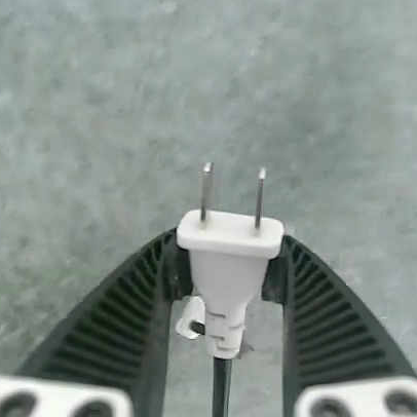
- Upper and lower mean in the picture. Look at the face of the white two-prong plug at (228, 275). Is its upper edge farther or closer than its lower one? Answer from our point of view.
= Closer.
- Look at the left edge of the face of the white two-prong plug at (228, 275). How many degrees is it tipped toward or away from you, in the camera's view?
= Away by 6°.
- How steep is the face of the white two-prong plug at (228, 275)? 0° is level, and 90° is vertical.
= 35°.
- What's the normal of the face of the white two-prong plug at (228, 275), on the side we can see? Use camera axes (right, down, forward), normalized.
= [-0.12, 0.52, -0.85]
